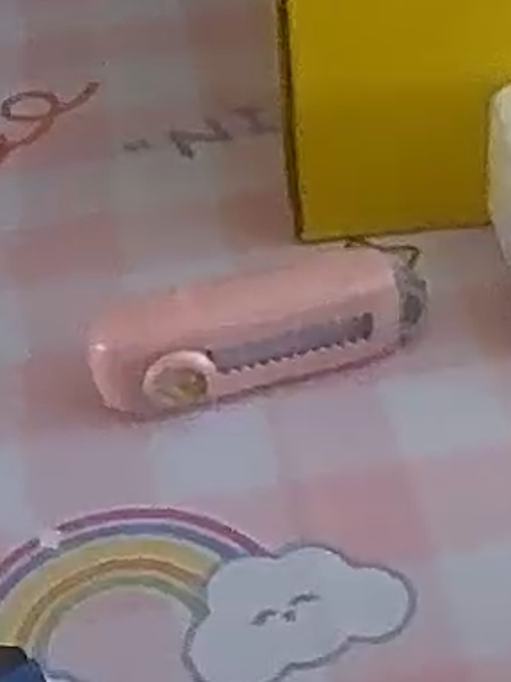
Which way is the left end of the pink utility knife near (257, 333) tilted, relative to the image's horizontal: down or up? Down
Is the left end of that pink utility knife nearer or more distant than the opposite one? Nearer
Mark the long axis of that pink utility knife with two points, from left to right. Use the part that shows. (91, 378) and (423, 289)
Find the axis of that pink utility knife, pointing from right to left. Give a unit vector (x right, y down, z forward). x=-0.95, y=0.26, z=-0.16
